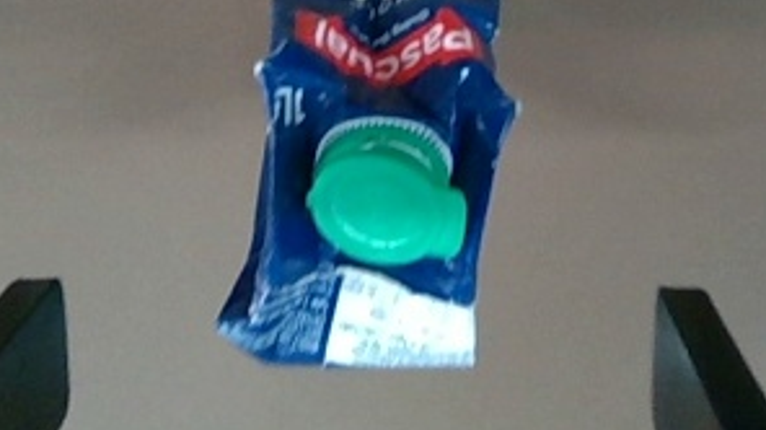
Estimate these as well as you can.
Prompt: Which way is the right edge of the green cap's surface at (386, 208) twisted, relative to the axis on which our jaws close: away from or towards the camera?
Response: towards the camera

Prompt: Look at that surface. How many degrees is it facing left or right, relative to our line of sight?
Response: left by 14°

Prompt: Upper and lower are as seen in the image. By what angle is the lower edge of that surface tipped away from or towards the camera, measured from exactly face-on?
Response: away from the camera by 37°

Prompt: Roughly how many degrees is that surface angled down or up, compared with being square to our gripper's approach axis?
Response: down by 16°

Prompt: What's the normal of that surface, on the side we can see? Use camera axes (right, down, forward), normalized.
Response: [-0.20, 0.60, -0.78]

